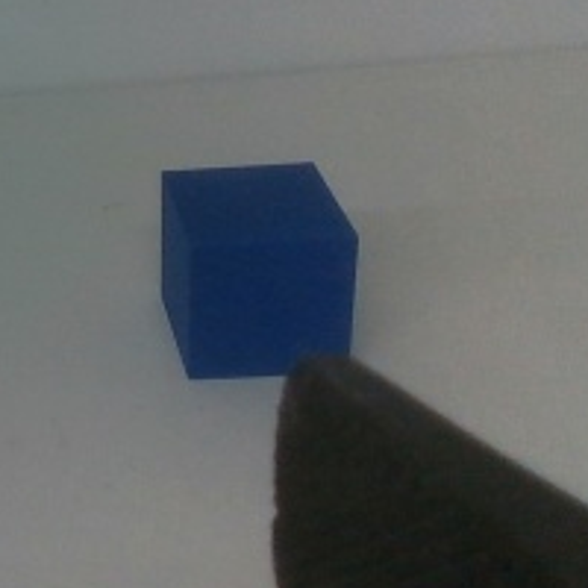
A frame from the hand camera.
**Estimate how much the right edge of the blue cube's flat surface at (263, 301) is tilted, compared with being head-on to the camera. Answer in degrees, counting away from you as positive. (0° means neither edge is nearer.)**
16

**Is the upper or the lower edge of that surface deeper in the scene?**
The lower edge

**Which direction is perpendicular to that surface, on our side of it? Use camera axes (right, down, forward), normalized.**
[0.24, 0.57, -0.79]

